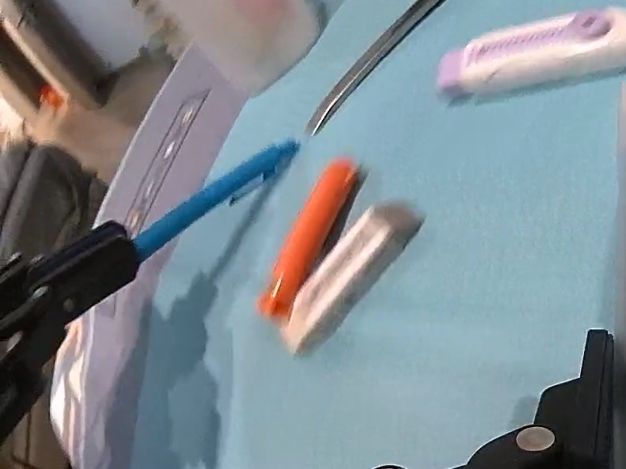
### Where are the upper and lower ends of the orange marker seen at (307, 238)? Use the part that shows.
(350, 161) and (269, 318)

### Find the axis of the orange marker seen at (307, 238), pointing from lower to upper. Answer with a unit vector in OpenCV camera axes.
x=0.48, y=-0.83, z=0.28

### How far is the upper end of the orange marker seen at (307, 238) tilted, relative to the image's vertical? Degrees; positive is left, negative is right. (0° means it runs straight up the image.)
-27

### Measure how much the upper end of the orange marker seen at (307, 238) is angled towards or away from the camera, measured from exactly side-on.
Away from the camera by 16 deg.

